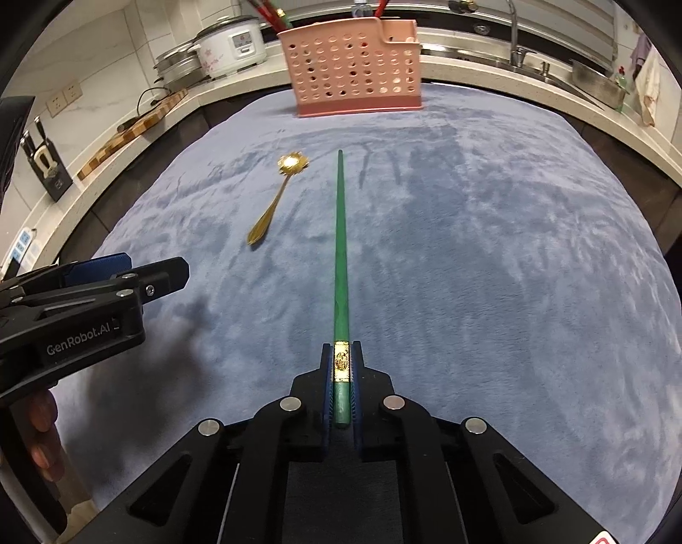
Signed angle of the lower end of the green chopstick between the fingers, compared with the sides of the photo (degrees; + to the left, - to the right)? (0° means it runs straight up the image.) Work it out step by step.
Ends: lower column 342, row 427; upper column 340, row 149
Result: 0
